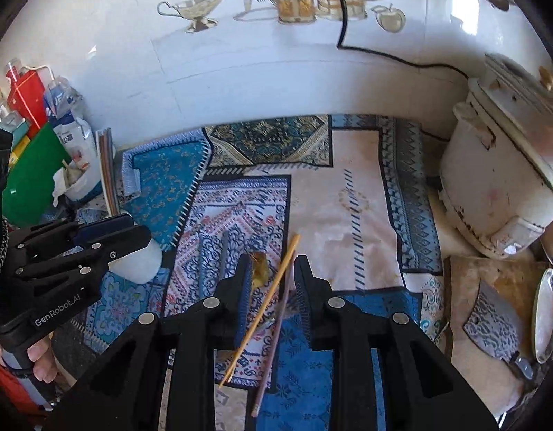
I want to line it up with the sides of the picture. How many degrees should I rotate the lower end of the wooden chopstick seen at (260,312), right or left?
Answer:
Turn it right by 27°
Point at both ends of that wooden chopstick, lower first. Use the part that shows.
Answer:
(219,387) and (298,234)
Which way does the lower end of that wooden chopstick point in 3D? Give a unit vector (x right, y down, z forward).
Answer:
[-0.42, 0.81, -0.40]
